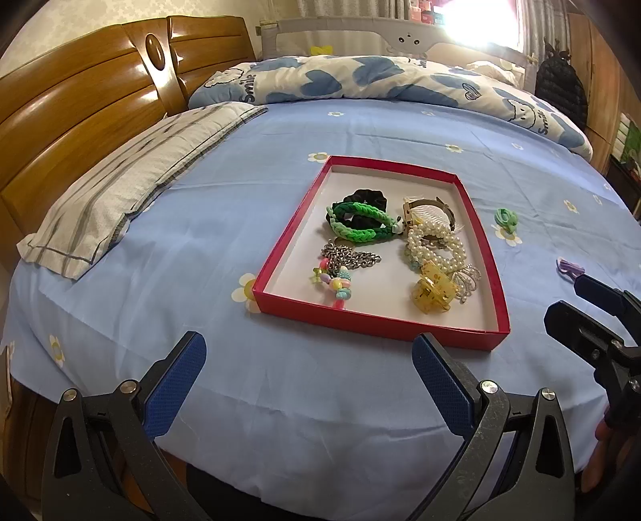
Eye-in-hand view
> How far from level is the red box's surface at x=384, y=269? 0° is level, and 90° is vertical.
1 degree
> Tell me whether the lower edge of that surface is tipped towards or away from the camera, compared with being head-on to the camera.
Towards
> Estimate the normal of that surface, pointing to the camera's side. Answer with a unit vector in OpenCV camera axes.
(-0.03, -0.70, -0.71)
